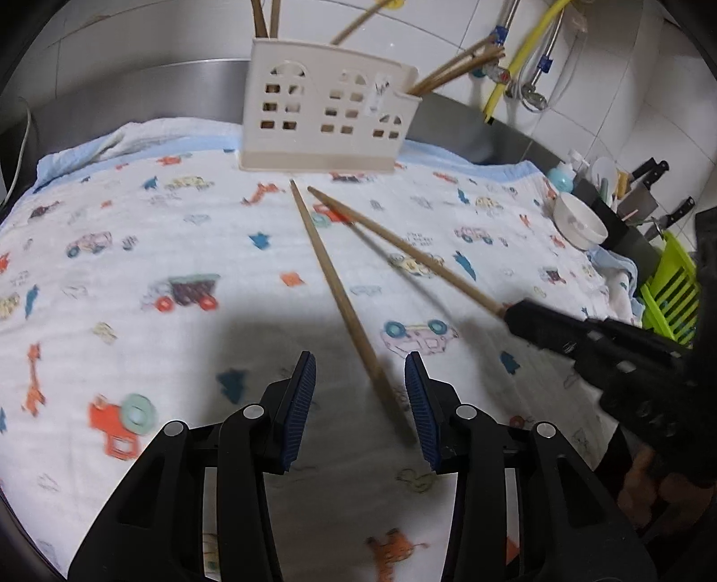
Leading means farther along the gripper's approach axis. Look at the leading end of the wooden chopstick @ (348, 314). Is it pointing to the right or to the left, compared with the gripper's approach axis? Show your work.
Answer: Ends: upper (290, 180); lower (410, 445)
Axis, lower to upper (right, down, forward): [-0.38, -0.76, 0.53]
Fingers: [0.00, -0.27, 0.96]
Result: To the left.
